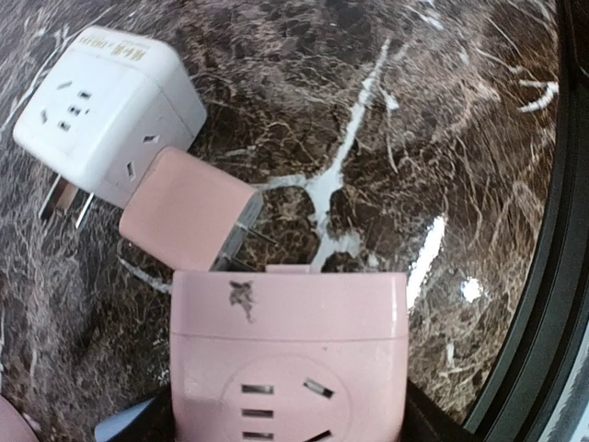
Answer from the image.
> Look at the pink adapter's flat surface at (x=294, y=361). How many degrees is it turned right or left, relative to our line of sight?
left by 1°
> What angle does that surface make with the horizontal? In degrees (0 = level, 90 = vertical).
2°
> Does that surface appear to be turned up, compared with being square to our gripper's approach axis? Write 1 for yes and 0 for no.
1
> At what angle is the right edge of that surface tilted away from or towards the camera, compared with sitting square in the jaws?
towards by 1°
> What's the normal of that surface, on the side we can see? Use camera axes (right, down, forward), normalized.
(-0.01, -0.17, -0.98)
